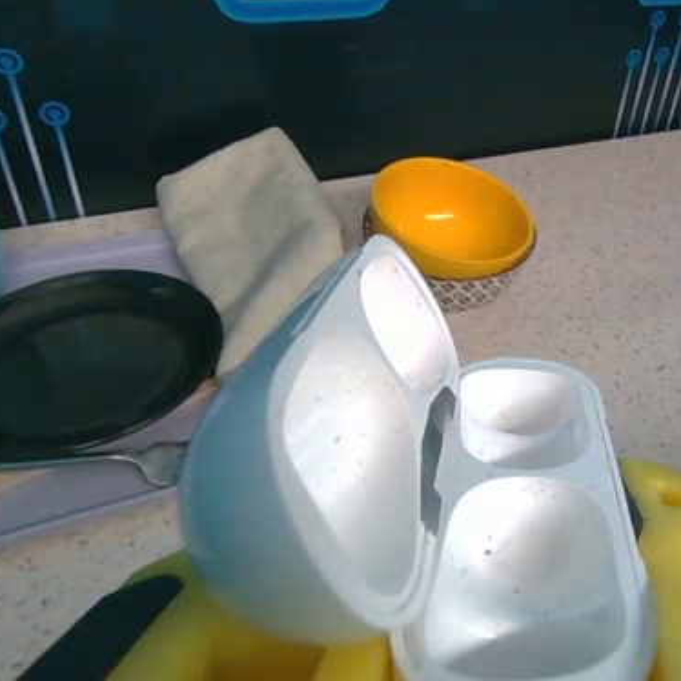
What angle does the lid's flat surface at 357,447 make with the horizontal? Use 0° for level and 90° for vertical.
51°.
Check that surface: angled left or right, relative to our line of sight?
Right.
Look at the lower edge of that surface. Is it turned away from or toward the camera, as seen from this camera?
Toward the camera.
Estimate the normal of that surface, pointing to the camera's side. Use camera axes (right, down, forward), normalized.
x=0.79, y=-0.42, z=-0.46
